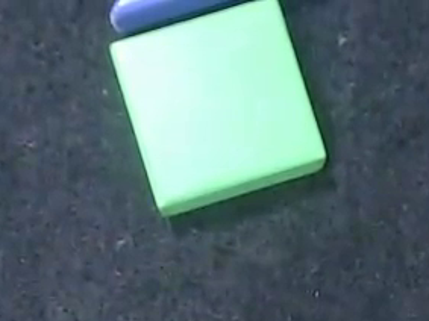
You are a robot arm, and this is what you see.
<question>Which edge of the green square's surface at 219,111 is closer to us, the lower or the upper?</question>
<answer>Lower</answer>
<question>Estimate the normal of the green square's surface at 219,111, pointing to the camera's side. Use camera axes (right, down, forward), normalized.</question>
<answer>x=-0.10, y=-0.30, z=-0.95</answer>
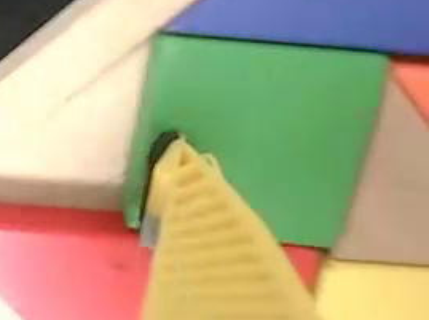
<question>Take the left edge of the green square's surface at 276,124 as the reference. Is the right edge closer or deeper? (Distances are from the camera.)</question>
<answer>Deeper</answer>
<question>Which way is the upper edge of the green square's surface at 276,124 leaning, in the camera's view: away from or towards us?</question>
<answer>Towards</answer>
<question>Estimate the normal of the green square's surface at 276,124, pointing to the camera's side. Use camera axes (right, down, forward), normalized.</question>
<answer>x=0.26, y=0.39, z=-0.88</answer>
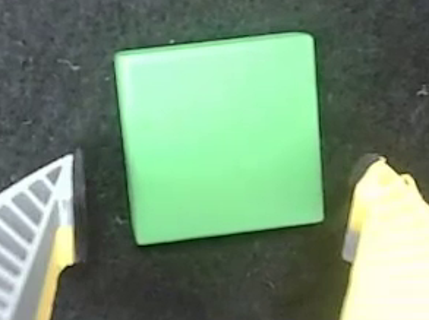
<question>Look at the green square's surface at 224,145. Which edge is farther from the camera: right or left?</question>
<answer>Right</answer>
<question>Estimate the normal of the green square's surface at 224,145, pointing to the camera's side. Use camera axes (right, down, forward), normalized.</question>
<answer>x=0.17, y=0.25, z=-0.95</answer>
